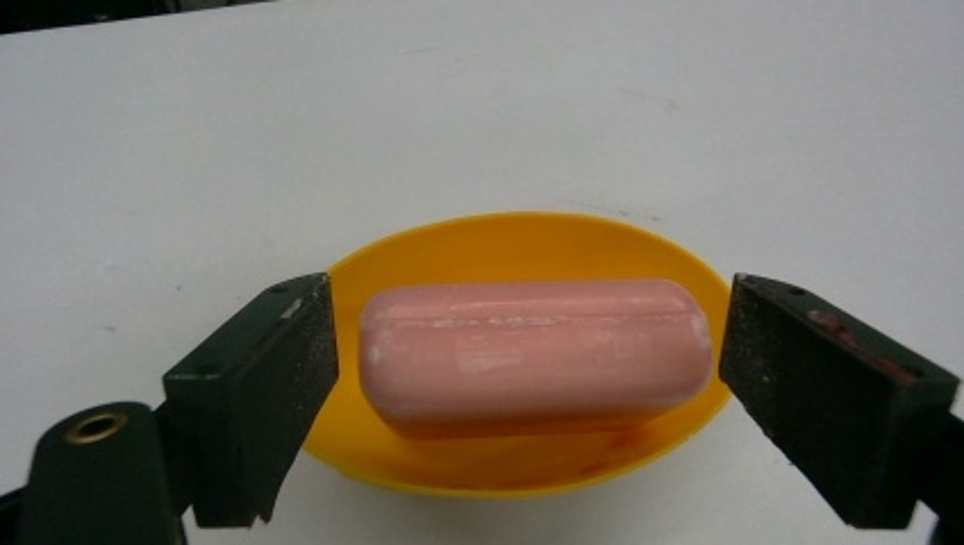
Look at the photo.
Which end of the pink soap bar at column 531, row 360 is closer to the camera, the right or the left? the left end
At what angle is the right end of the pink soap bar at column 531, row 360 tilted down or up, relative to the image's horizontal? up by 5 degrees
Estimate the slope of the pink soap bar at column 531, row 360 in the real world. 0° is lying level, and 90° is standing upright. 1 degree
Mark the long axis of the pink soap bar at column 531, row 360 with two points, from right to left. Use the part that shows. column 711, row 344 and column 360, row 374
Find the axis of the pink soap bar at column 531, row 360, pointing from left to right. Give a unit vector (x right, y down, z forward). (0.99, -0.07, 0.07)
